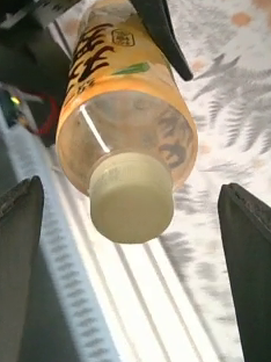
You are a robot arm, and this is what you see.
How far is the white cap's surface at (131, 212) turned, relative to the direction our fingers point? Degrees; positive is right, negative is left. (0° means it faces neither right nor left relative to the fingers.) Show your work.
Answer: Normal (right, down, forward): [0.02, 0.46, -0.89]
Fingers: [0.01, -0.83, 0.56]
Result: 2
